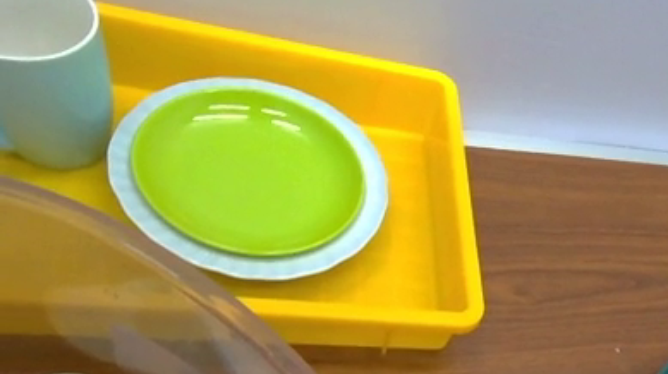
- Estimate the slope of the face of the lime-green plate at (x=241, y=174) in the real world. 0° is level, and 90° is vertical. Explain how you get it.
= Normal (right, down, forward): x=0.13, y=-0.61, z=-0.78
Up: x=0.11, y=-0.66, z=-0.74
Result: 3°
